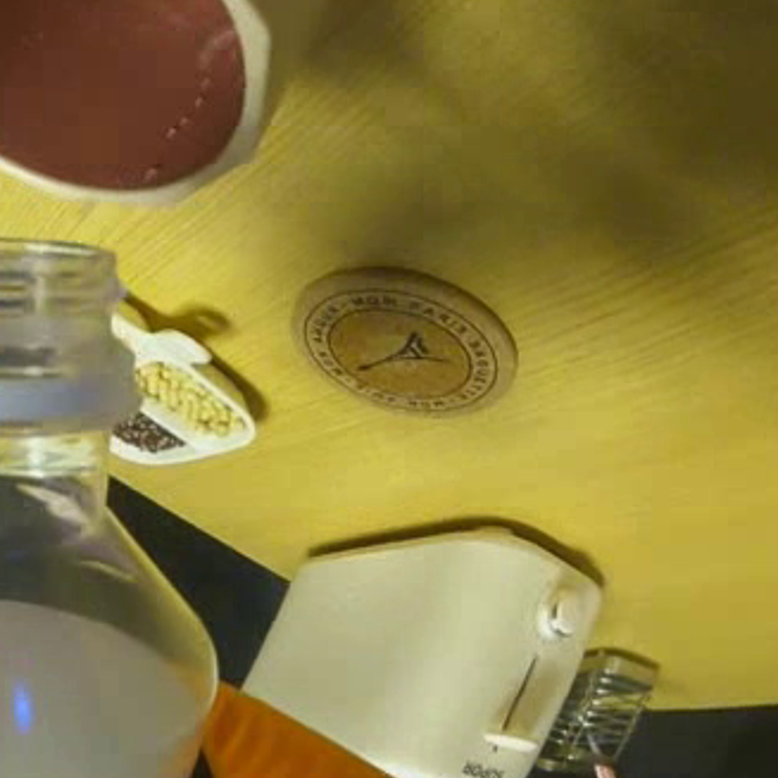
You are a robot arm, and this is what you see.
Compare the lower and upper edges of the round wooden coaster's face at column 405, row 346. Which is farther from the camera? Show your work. Normal (right, down, forward): x=-0.30, y=0.79, z=-0.53
Result: lower
